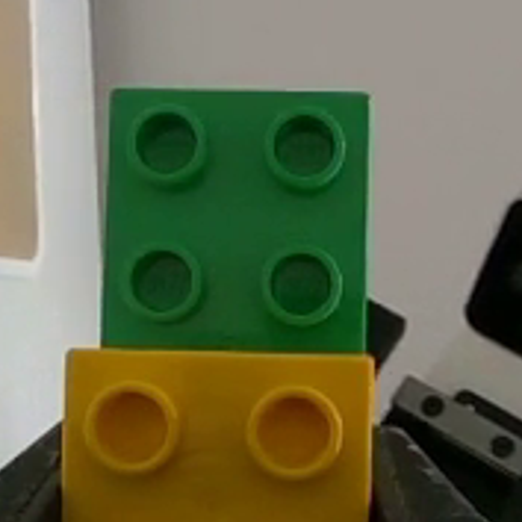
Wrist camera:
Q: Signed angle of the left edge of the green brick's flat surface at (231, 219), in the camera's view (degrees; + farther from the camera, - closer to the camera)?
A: 3
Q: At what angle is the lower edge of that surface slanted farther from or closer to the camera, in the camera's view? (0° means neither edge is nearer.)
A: 9° closer to the camera.
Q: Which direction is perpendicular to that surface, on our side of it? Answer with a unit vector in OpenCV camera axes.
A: (-0.03, -0.13, -0.99)
